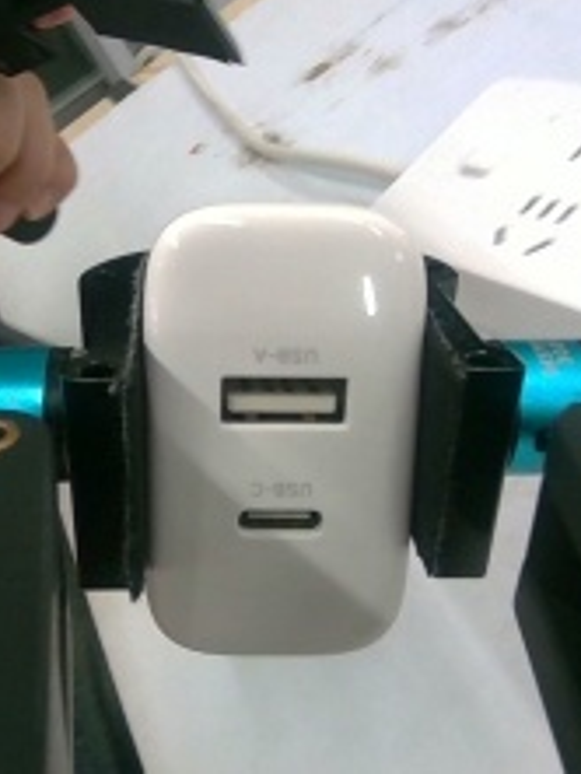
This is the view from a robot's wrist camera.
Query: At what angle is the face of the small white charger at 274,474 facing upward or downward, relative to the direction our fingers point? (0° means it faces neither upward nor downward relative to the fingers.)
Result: upward by 6 degrees
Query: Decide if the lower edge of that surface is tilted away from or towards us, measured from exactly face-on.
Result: away from us
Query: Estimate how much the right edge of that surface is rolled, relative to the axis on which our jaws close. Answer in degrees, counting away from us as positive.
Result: -4
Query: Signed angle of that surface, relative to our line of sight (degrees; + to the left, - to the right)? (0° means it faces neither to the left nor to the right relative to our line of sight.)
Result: -2
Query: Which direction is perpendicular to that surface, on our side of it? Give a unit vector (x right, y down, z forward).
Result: x=0.05, y=0.26, z=-0.97
